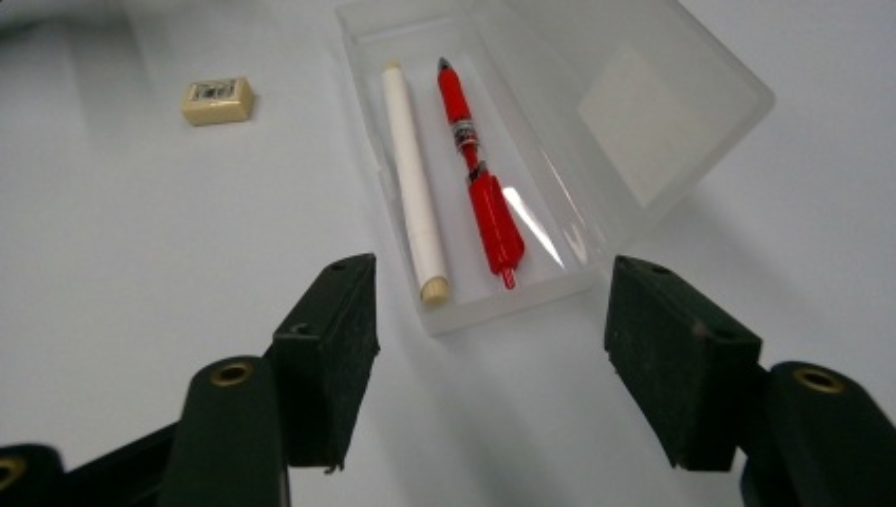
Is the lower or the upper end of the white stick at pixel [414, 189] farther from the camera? upper
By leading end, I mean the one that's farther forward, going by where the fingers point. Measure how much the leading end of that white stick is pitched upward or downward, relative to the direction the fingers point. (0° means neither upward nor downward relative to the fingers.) 40° up
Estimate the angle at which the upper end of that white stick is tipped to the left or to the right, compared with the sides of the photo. 11° left
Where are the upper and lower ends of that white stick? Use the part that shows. [390, 64] and [436, 305]
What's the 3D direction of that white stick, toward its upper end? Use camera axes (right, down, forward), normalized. x=-0.18, y=-0.83, z=0.53
